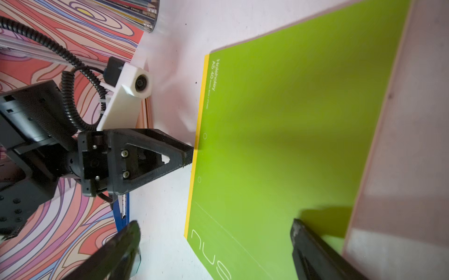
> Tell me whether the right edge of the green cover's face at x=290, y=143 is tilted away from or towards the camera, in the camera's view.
towards
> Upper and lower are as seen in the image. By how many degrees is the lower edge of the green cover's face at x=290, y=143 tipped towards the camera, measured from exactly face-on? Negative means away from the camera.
0
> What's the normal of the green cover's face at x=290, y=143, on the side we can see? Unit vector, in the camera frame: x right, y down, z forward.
x=-0.75, y=-0.01, z=-0.66
